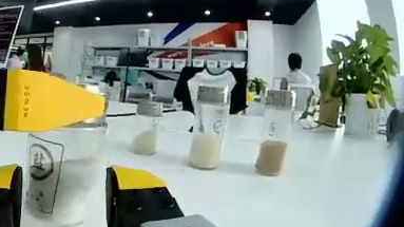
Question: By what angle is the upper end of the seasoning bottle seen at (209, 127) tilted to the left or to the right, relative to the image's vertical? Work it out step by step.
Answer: Ends: upper (213, 86); lower (203, 169)
Result: 7° to the right

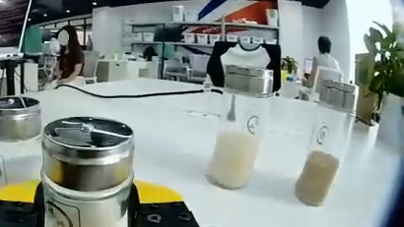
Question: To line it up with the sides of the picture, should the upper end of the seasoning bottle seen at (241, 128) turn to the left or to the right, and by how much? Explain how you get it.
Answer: Ends: upper (249, 67); lower (224, 187)
Result: turn it 12° to the left

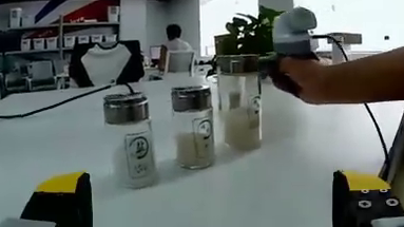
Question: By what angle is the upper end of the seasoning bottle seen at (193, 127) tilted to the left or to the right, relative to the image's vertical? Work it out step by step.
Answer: Ends: upper (192, 86); lower (195, 168)
Result: 2° to the left

